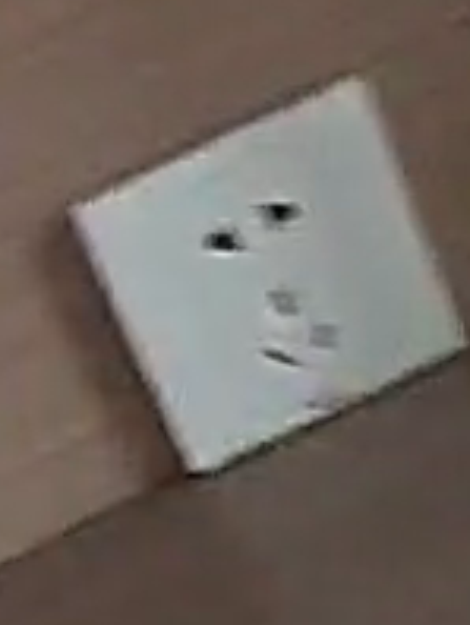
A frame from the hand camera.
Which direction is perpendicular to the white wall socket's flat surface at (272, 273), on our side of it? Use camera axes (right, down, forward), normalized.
[0.08, 0.31, -0.95]

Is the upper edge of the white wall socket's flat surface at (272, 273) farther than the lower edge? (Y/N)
N

